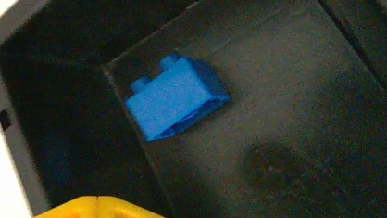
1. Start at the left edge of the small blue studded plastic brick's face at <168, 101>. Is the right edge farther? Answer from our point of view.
No.
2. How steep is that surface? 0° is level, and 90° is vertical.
7°.
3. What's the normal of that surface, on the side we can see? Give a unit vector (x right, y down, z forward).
[-0.21, 0.03, -0.98]
